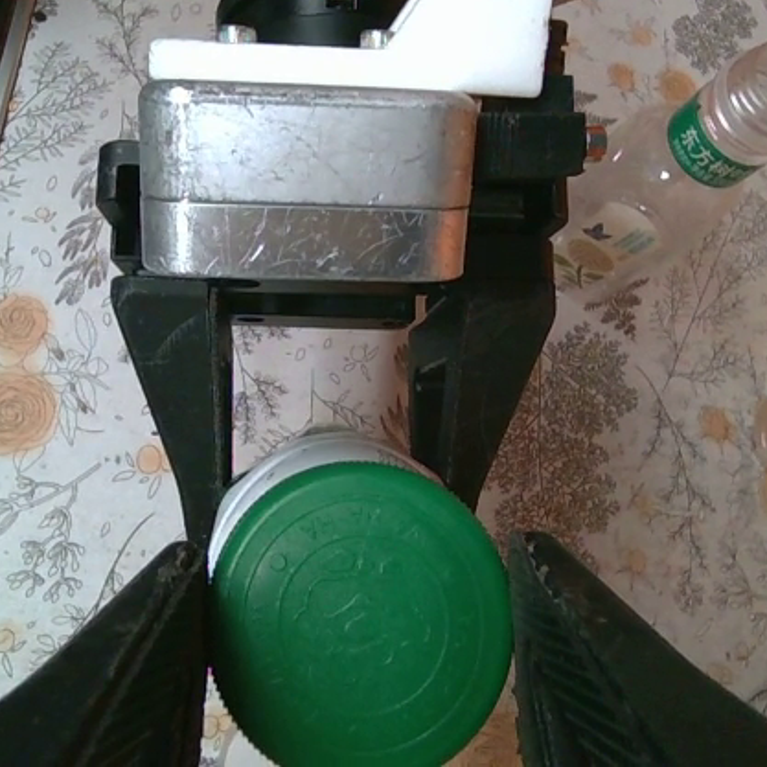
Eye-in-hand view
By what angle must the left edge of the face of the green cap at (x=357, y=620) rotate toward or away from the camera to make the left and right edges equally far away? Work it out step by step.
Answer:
Normal (right, down, forward): [0.13, -0.06, -0.99]
Result: Turn it 6° away from the camera
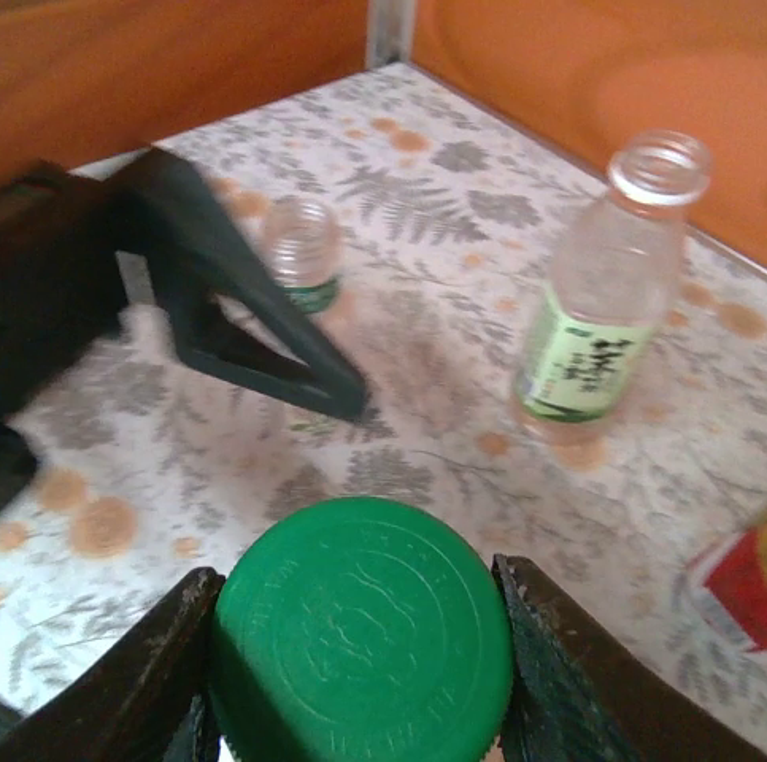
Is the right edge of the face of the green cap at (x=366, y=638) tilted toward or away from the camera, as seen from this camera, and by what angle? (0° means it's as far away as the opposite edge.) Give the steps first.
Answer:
Normal (right, down, forward): [0.03, -0.60, -0.80]
Result: 1° away
